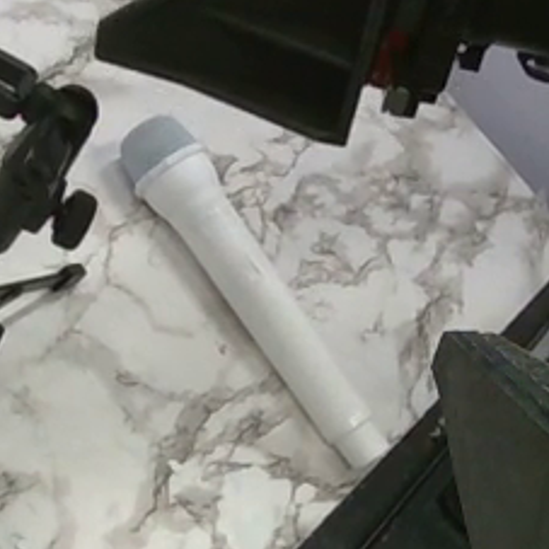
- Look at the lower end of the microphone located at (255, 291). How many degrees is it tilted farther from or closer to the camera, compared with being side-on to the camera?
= closer by 2 degrees
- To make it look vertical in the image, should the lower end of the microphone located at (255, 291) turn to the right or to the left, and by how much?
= turn it left by 34 degrees
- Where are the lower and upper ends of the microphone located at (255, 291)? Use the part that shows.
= (372, 463) and (142, 123)
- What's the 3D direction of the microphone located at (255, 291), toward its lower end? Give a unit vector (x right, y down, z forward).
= (0.56, 0.83, -0.03)
